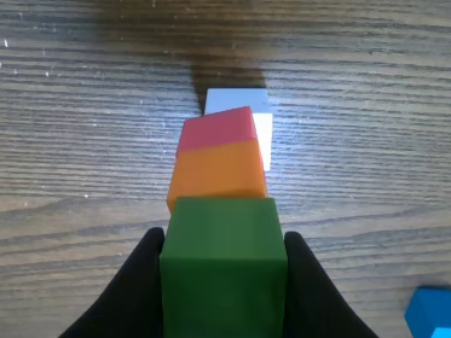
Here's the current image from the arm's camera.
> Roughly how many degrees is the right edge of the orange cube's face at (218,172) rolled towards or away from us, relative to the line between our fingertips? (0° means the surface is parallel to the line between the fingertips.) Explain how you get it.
Normal (right, down, forward): [-0.16, -0.82, -0.55]
Line between the fingertips: [1.00, 0.02, 0.01]
Result: 11° towards
